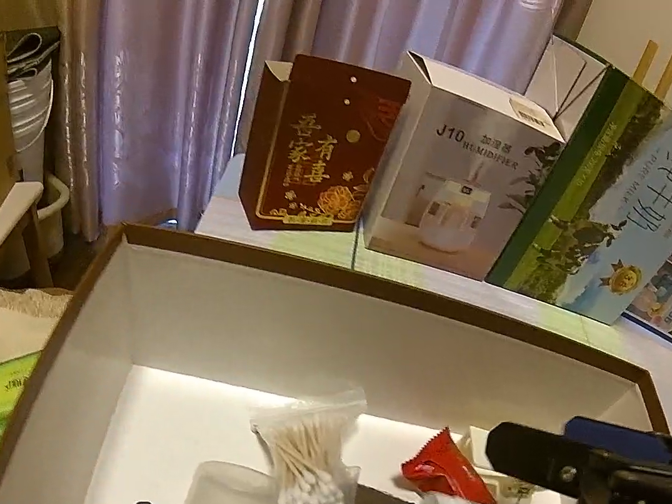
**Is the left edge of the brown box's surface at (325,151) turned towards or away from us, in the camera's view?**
Towards

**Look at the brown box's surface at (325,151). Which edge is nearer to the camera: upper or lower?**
Upper

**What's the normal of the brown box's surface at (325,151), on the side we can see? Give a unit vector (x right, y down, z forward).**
x=0.28, y=0.61, z=-0.74

